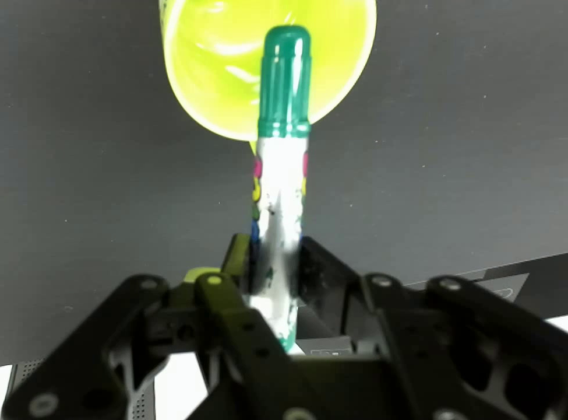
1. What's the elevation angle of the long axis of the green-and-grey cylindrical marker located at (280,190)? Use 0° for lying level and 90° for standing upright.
28°.
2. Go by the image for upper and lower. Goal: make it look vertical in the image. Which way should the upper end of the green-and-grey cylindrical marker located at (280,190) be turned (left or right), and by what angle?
Turn it 4° left.
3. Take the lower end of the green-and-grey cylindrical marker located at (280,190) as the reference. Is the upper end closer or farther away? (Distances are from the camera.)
Closer.
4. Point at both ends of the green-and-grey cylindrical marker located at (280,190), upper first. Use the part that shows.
(292,26) and (269,348)
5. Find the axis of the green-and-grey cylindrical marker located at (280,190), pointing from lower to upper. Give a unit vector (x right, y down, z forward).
(0.07, -0.97, -0.23)
